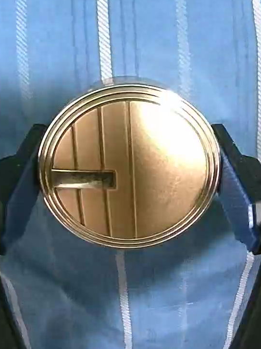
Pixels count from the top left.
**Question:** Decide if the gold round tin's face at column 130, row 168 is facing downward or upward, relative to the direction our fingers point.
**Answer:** up

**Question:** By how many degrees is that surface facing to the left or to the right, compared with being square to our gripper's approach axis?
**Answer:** left by 2 deg

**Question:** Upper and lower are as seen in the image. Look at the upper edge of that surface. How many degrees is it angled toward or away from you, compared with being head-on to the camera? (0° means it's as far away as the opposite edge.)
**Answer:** toward by 17 deg

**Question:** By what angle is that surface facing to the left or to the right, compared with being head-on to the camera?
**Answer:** 0 deg

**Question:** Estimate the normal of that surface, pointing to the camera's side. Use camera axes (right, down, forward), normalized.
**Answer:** [0.00, 0.31, -0.95]

